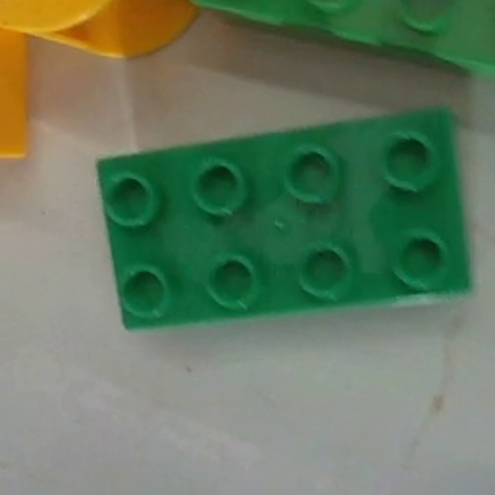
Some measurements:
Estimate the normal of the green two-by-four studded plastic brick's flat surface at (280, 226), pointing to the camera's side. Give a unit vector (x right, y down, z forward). (-0.30, 0.09, -0.95)
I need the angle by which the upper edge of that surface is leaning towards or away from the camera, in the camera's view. 3° towards
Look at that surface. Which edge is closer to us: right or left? right
